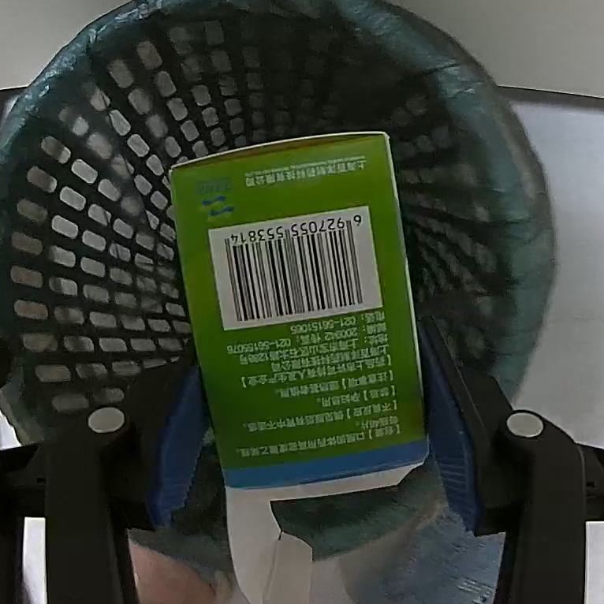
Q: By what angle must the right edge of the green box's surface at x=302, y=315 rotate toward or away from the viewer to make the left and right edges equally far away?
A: 0 degrees.
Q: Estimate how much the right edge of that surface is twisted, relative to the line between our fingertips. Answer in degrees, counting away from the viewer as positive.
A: 2
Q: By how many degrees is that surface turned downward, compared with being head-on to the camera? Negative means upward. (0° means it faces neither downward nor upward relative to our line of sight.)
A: 9
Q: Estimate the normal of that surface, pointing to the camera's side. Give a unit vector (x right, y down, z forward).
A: (-0.01, 0.12, -0.99)
